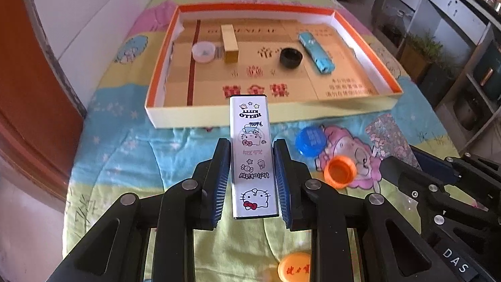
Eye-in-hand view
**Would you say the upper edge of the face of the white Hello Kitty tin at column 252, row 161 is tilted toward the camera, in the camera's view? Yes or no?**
no

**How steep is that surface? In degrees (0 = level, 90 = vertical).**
12 deg

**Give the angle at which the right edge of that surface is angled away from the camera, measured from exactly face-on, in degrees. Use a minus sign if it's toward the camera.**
3

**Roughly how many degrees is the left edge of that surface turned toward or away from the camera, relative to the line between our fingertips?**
toward by 3 deg

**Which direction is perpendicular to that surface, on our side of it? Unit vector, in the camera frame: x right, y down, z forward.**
(0.05, -0.31, -0.95)

